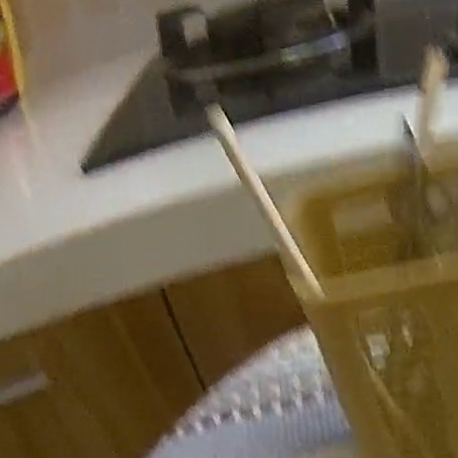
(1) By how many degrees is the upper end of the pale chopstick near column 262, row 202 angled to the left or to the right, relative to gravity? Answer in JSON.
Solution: {"direction": "left", "degrees": 14}
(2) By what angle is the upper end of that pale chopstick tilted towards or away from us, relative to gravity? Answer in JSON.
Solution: {"direction": "away", "degrees": 8}
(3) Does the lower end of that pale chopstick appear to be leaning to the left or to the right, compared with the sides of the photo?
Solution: right
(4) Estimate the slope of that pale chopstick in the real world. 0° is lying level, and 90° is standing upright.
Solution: 74 deg
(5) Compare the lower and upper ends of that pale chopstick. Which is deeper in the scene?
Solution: lower
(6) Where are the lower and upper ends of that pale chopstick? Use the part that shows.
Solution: column 319, row 298 and column 210, row 104
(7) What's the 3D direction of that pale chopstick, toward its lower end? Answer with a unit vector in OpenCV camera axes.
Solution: (0.52, 0.79, 0.32)
